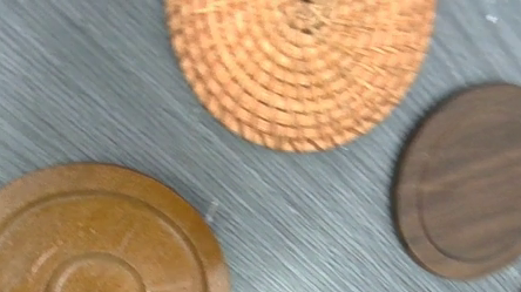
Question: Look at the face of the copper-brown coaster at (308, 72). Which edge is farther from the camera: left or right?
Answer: right

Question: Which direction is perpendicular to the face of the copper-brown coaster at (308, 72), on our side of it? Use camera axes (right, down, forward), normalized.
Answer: x=0.24, y=0.00, z=-0.97

